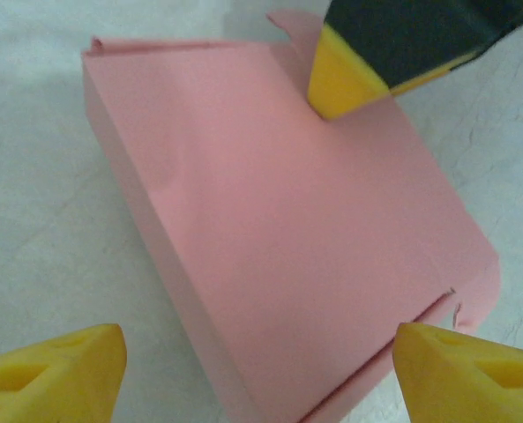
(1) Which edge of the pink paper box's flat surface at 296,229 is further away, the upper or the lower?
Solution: The upper edge.
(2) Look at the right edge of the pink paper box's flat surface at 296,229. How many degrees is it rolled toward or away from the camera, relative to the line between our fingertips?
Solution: 20° away from the camera.
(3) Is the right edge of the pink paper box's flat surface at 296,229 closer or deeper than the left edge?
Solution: Deeper.
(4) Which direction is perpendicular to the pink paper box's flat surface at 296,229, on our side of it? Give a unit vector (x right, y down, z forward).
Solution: [0.35, -0.38, -0.86]
